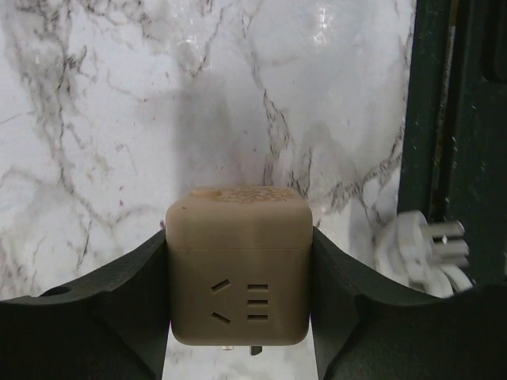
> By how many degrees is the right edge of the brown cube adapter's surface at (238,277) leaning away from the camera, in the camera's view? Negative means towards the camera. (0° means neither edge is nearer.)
-4
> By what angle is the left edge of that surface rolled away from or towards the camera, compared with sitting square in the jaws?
0°
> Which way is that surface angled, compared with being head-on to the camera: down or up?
Down
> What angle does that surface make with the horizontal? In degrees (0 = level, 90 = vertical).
3°
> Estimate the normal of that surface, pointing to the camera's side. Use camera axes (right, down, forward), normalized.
[-0.01, 0.15, -0.99]
